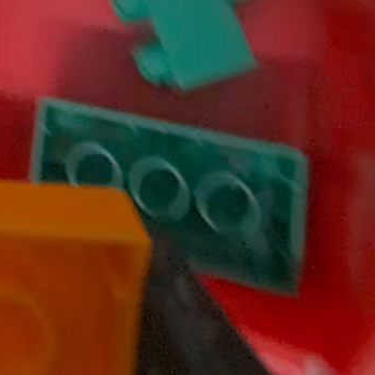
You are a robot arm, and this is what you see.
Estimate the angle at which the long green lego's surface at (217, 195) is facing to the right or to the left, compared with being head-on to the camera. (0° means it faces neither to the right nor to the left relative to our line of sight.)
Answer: 0 degrees
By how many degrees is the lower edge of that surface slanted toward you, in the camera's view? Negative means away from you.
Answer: -3
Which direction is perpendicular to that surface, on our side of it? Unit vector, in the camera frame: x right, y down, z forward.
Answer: (-0.03, 0.04, -1.00)
